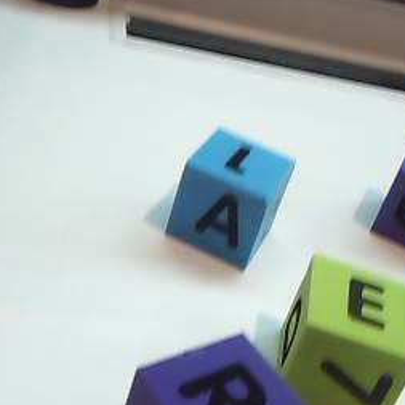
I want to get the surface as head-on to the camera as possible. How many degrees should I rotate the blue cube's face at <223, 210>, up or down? Turn it up by 28°
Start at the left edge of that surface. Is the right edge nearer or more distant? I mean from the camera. Nearer
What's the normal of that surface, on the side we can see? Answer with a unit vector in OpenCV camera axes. (-0.36, 0.43, -0.83)
